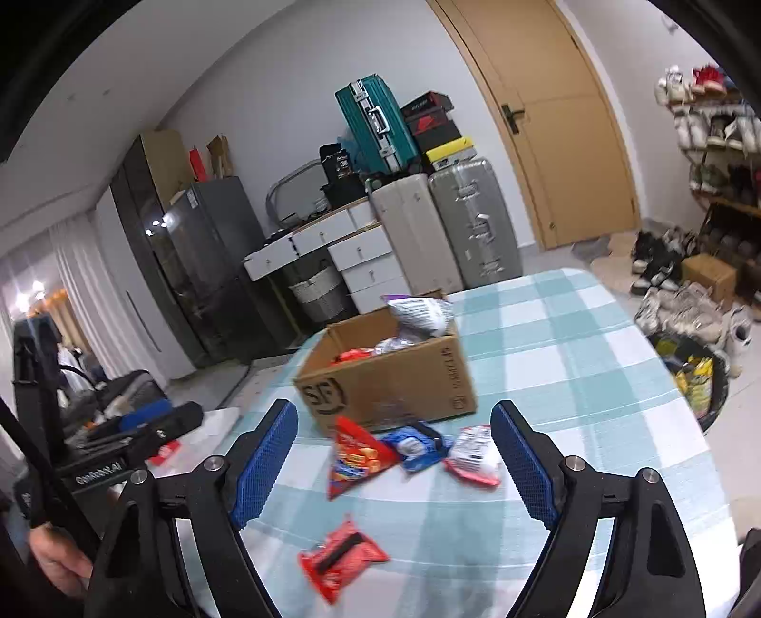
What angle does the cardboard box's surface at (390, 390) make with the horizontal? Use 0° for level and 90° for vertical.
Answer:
87 degrees
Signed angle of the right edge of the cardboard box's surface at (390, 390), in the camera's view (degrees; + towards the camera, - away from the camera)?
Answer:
10
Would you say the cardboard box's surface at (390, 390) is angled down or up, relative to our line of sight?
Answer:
down
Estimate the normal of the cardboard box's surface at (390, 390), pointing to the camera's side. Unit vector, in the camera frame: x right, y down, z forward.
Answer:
[-0.16, 0.38, -0.91]
